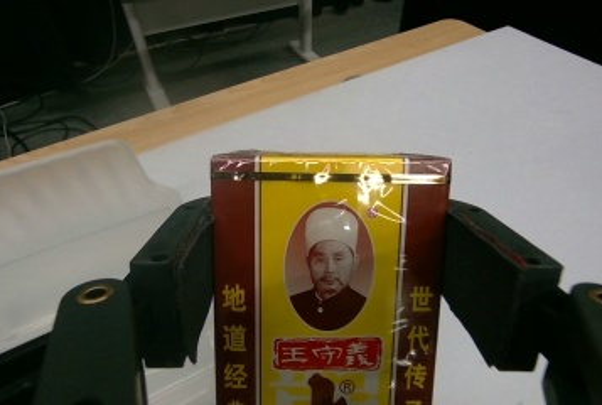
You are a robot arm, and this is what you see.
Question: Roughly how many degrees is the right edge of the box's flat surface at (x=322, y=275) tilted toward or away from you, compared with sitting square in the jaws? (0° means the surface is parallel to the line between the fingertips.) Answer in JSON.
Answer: {"direction": "away", "degrees": 1}

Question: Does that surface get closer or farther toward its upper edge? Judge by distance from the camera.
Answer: closer

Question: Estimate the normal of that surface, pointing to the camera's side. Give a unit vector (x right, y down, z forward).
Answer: (0.04, 0.11, -0.99)

